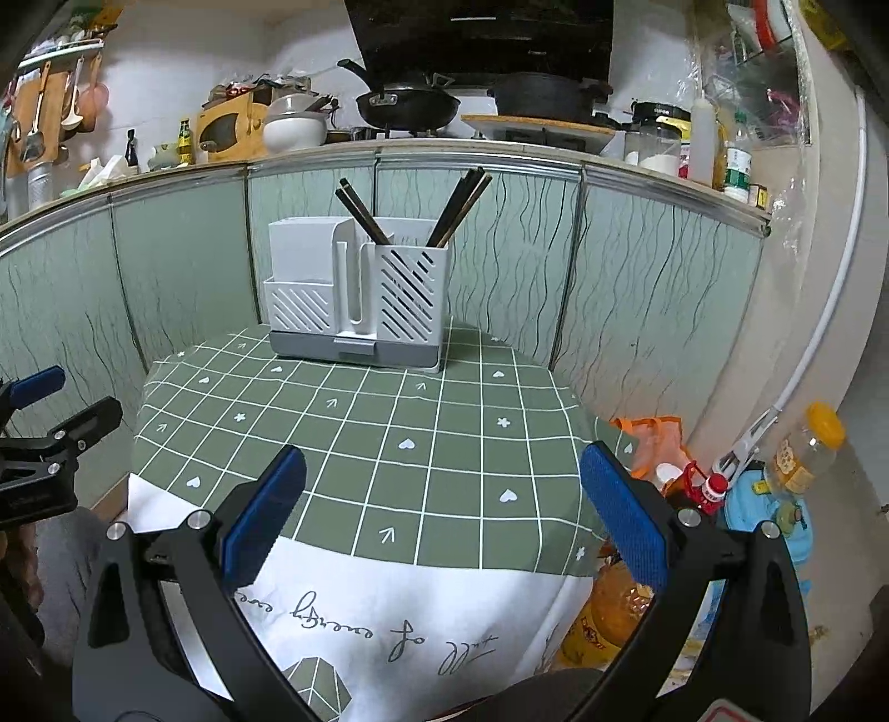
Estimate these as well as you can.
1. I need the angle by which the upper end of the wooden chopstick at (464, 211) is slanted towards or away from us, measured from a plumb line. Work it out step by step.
Ends: upper (490, 174); lower (439, 248)
Axis, lower to upper (right, down, forward): [0.50, -0.61, -0.62]
Up: [0.07, -0.85, -0.52]
Result: Towards by 12°.
